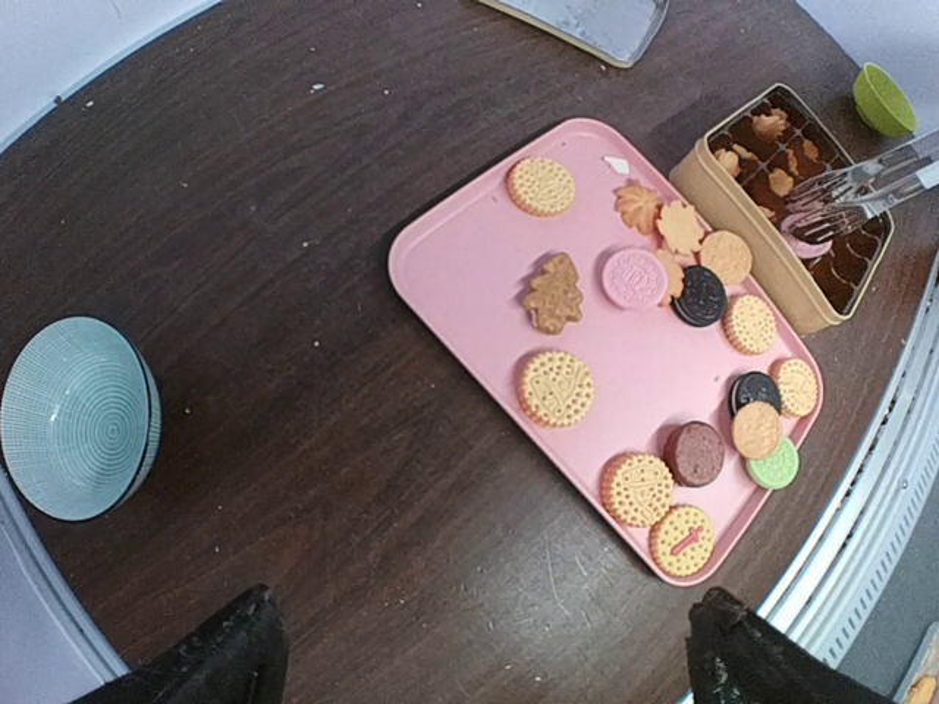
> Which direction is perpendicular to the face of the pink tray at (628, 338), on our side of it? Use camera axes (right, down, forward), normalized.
(0.15, -0.24, -0.96)
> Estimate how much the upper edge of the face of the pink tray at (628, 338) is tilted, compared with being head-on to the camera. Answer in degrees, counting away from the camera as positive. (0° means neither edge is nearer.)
17
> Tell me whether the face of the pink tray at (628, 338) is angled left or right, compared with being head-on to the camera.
Right
